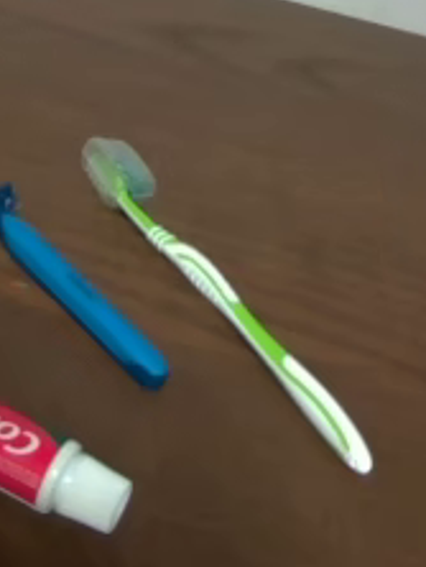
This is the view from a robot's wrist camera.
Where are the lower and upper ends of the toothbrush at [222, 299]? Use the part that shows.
[372, 467] and [84, 144]
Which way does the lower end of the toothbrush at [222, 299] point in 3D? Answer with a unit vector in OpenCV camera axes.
[0.60, 0.65, -0.47]
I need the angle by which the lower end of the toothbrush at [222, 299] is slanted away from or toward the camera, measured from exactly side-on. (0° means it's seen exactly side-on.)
28 degrees toward
